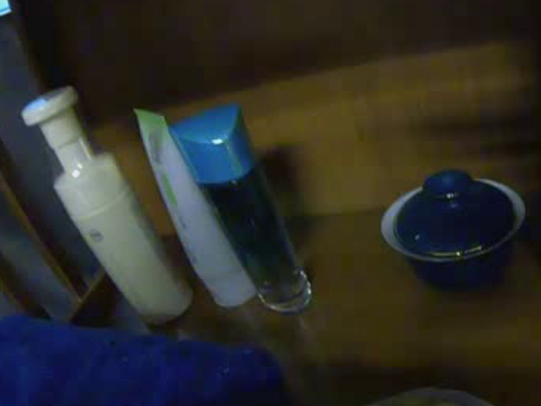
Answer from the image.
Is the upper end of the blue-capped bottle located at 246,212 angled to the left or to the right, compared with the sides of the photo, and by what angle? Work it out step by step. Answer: Ends: upper 201,112; lower 298,311
Result: left by 26°
